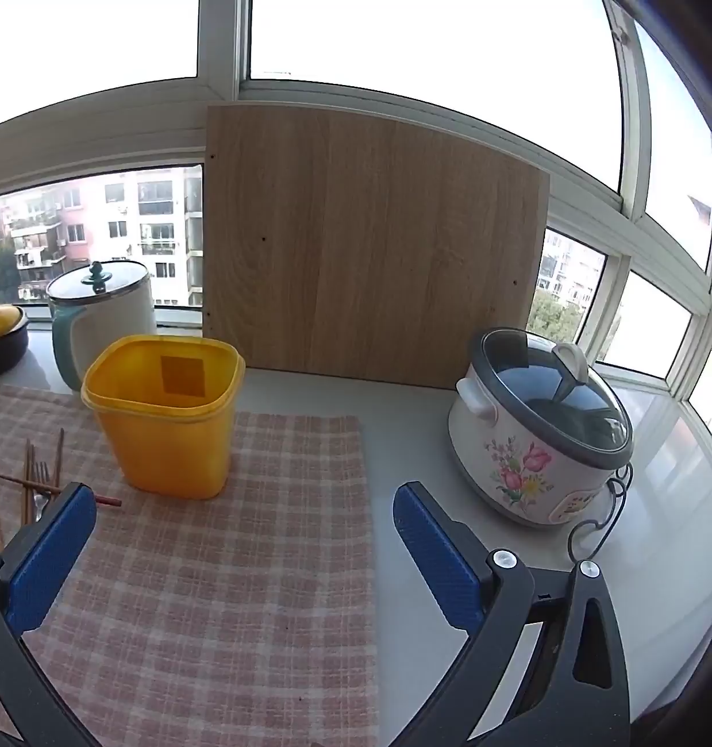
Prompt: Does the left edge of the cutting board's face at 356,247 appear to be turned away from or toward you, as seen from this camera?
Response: toward me

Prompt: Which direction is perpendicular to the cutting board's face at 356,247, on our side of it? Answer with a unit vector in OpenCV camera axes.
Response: x=0.13, y=0.44, z=-0.89

